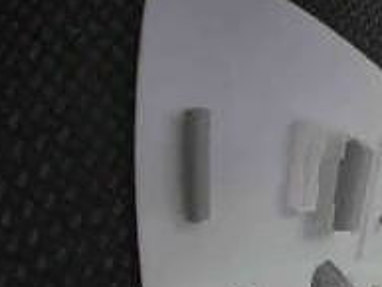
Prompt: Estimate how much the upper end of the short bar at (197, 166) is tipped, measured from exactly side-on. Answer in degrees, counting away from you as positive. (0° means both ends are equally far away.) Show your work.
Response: Ends: upper (197, 107); lower (198, 222)
Axis, lower to upper (right, down, forward): x=-0.03, y=-1.00, z=-0.02
Result: -5

